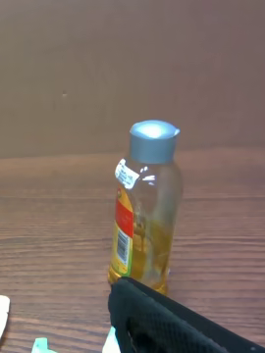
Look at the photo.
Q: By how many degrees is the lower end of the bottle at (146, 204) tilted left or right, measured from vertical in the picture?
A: 4° left
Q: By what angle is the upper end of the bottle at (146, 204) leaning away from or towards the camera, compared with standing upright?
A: 5° away
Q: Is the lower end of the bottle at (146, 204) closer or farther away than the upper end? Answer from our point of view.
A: farther away
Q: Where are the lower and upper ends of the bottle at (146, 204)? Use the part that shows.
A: (140, 288) and (152, 120)
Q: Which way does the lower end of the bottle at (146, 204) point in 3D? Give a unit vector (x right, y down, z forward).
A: x=-0.04, y=0.93, z=0.37
